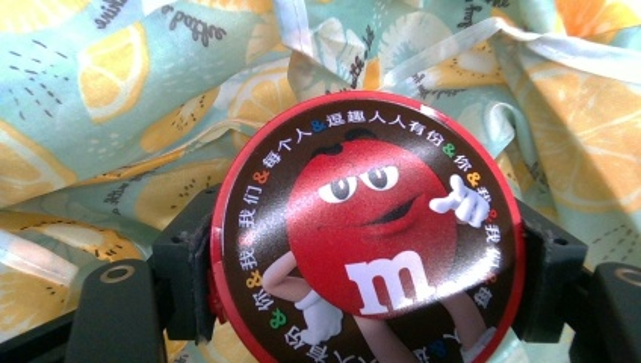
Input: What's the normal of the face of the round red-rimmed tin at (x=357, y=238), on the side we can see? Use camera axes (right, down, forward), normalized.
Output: [0.04, -0.18, -0.98]
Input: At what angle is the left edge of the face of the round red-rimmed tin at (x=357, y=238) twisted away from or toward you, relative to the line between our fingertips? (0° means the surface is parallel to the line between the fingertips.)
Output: 2° toward
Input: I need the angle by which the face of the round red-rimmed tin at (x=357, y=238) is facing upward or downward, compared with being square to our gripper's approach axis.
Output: 28° up
